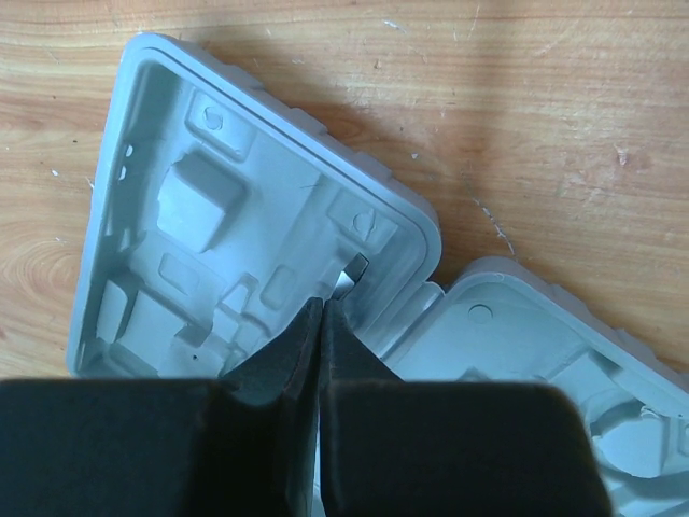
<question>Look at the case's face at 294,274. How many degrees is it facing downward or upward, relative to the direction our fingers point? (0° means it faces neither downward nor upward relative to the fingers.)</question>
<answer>24° up.</answer>
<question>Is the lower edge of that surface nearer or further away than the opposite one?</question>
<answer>Further away.</answer>
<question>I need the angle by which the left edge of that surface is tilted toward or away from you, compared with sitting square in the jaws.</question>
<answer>19° away.</answer>
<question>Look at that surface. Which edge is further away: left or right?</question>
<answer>Left.</answer>
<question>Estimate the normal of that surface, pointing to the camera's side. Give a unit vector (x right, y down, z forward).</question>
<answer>(-0.32, 0.41, -0.86)</answer>
